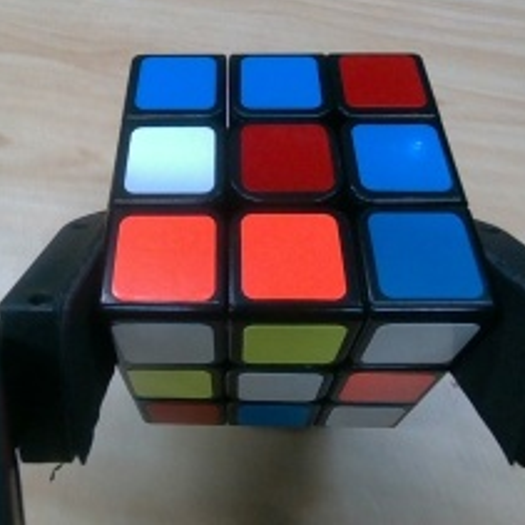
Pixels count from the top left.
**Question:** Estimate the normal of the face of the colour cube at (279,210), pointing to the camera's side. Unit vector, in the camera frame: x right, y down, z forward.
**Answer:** (0.06, -0.48, -0.88)

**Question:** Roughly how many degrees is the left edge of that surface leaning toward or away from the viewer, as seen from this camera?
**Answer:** toward by 6 degrees

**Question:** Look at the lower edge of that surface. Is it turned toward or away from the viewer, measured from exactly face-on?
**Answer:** toward

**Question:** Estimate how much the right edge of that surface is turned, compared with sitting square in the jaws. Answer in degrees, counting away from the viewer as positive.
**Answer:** -1

